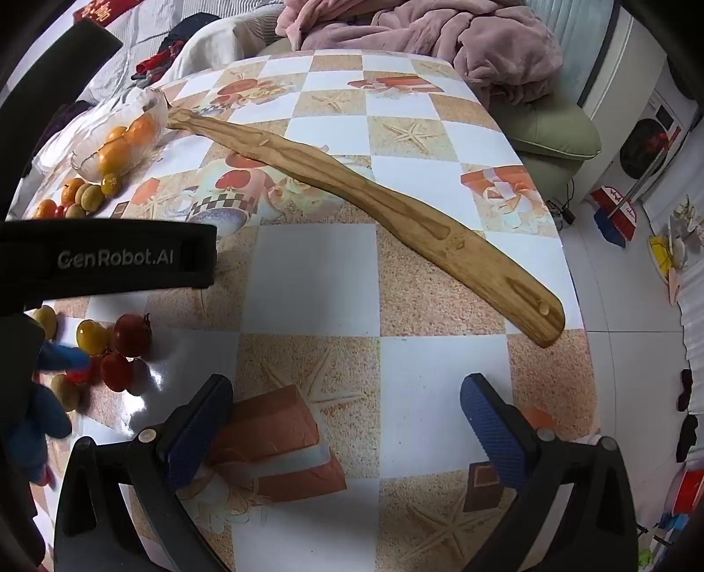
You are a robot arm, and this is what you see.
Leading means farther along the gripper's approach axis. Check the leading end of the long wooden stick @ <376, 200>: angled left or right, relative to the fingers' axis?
left
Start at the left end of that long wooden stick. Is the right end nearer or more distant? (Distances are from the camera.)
nearer
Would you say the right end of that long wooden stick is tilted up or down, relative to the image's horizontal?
down
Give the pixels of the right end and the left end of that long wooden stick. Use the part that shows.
<561, 332> and <168, 115>
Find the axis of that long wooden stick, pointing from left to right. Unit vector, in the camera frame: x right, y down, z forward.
(0.79, 0.56, -0.26)
